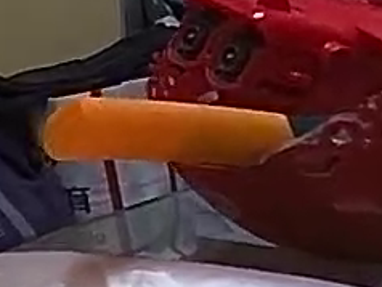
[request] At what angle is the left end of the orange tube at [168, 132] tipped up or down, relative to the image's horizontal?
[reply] 4 degrees up
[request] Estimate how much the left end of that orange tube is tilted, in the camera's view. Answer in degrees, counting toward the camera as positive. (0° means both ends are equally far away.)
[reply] 33
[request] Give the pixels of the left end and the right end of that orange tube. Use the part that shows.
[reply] [41, 128] and [294, 145]
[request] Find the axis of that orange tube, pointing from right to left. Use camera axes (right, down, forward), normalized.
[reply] x=-0.83, y=-0.08, z=-0.55
